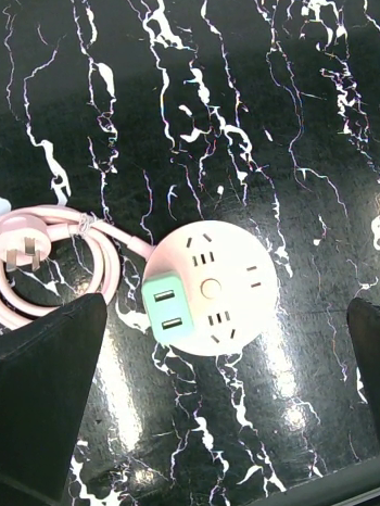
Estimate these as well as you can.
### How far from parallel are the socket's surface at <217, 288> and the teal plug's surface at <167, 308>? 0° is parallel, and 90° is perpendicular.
2°

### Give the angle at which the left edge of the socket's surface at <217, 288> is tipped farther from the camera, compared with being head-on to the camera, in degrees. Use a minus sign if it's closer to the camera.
-7

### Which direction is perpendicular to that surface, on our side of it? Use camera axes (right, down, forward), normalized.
[0.05, 0.02, -1.00]

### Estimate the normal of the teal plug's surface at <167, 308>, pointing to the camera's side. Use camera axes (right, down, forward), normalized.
[0.02, 0.02, -1.00]

